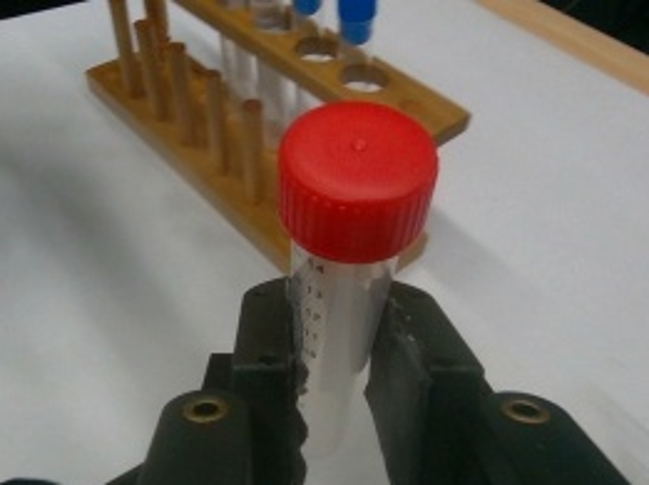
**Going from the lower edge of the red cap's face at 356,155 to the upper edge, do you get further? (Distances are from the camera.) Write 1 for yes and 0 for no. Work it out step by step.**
Normal (right, down, forward): [-0.03, -0.65, -0.76]
Result: 1

